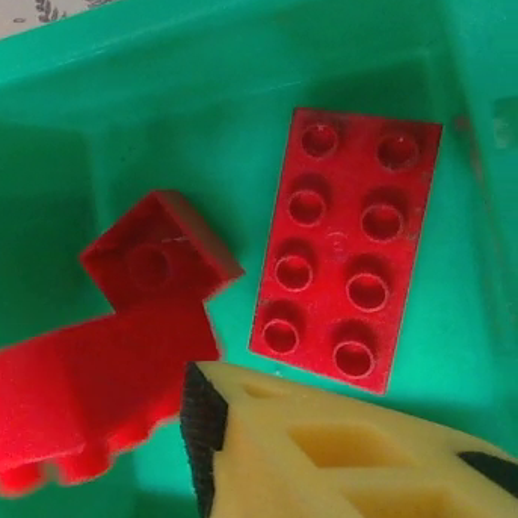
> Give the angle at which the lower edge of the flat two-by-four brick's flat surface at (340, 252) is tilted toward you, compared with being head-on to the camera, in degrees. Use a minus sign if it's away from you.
-7
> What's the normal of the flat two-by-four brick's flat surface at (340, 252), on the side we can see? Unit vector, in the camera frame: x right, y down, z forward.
[-0.24, 0.13, -0.96]
